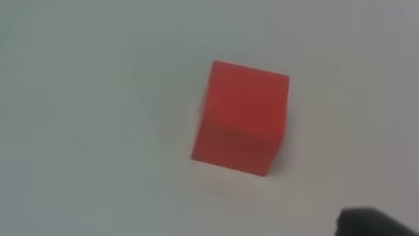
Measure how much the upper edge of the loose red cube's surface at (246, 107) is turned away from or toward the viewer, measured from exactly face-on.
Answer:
Away by 34 deg.
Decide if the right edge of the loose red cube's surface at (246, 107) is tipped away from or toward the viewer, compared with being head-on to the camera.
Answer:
Away.
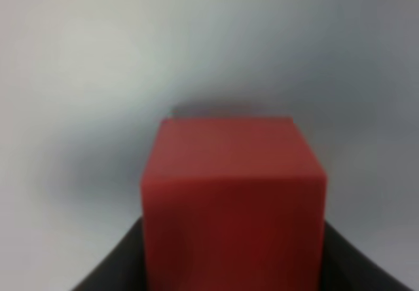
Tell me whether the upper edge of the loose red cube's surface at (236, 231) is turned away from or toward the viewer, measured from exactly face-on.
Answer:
Toward.
